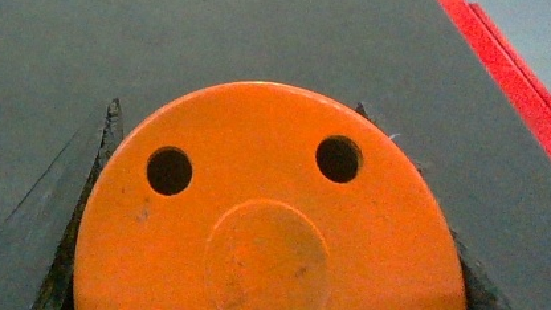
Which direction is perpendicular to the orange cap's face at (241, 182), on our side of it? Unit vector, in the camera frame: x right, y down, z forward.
(0.15, -0.03, -0.99)
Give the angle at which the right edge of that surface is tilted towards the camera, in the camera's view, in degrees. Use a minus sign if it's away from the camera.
-5
